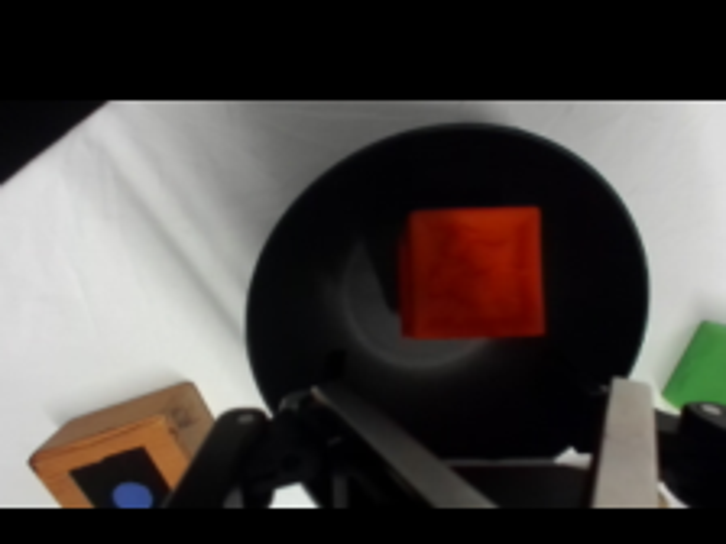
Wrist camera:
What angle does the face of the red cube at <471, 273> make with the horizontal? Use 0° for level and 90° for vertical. 10°
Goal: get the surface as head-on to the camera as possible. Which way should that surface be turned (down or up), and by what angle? turn it up by 3°
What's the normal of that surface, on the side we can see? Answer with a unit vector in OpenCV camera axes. [-0.01, 0.05, -1.00]
